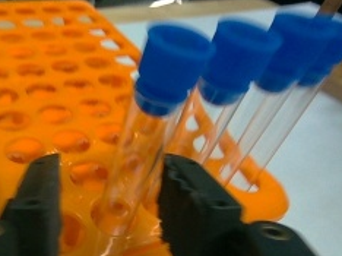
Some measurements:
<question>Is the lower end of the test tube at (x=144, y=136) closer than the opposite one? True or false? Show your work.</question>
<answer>Ends: lower (x=107, y=234); upper (x=184, y=27)
Axis, upper to lower (right, down, forward): (-0.31, 0.74, 0.60)
Result: false</answer>
